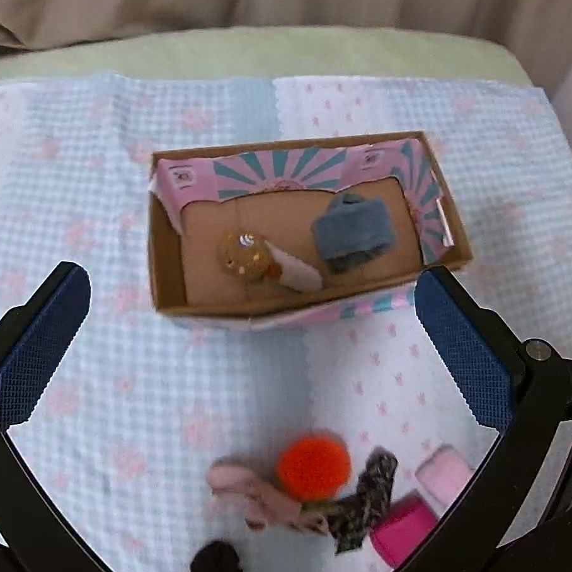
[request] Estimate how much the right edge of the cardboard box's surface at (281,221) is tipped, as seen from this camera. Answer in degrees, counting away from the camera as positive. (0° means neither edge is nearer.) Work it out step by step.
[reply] Normal (right, down, forward): x=0.09, y=-0.27, z=-0.96
Result: 5
